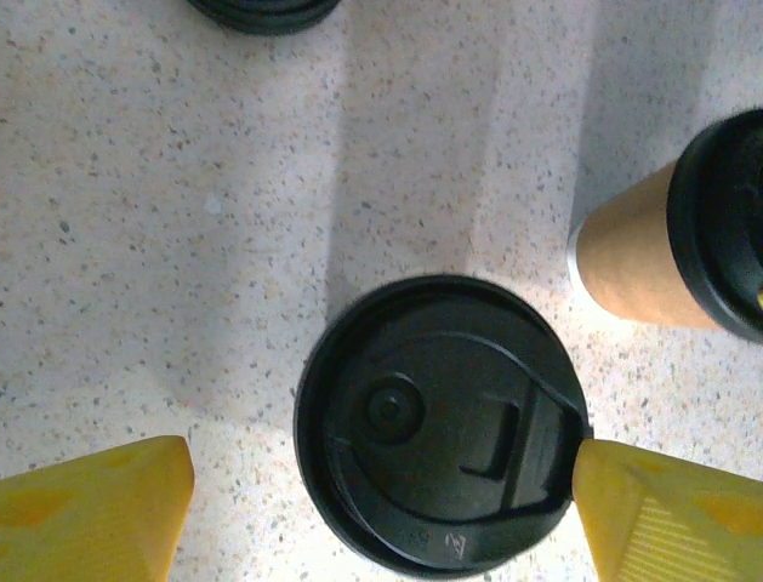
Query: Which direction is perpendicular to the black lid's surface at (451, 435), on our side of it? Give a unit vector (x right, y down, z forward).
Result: [0.16, -0.10, -0.98]
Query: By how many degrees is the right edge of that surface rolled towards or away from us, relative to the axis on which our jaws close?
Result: away by 9°
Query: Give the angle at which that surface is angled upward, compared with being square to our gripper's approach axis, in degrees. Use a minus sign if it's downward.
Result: 33
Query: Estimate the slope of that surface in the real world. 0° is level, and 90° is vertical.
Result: 3°
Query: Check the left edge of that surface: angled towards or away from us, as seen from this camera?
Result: towards
